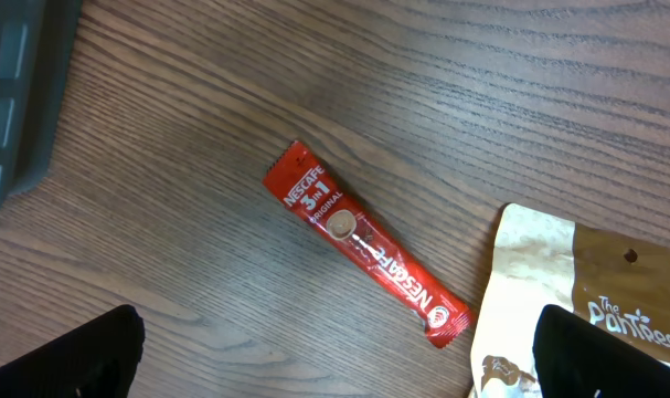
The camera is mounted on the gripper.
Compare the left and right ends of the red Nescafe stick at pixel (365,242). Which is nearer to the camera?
Left.
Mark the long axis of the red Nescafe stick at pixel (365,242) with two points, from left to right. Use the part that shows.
(274,162) and (464,329)
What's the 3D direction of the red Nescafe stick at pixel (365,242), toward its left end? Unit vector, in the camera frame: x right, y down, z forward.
(-0.74, -0.66, -0.12)
